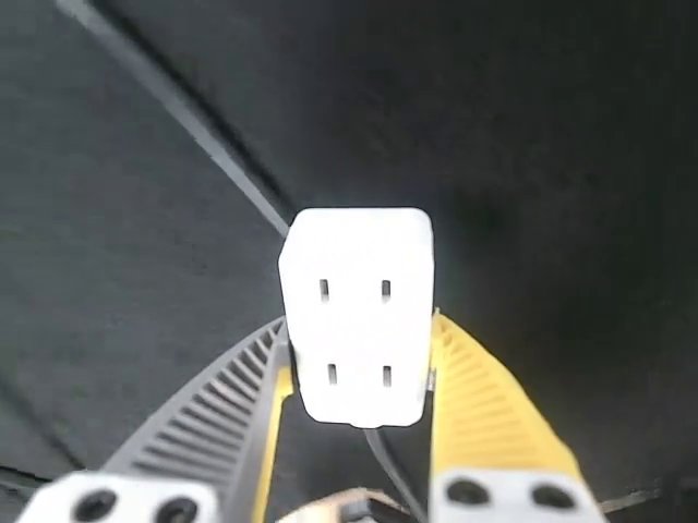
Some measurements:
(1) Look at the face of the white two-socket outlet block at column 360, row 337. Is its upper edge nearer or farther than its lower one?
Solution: nearer
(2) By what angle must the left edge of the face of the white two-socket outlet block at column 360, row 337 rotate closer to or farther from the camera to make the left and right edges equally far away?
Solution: turn it closer to the camera by 2 degrees
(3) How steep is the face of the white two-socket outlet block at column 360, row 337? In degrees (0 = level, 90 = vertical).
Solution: 7 degrees
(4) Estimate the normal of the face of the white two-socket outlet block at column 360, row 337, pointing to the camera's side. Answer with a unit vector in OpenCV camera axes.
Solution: (-0.04, 0.55, -0.84)
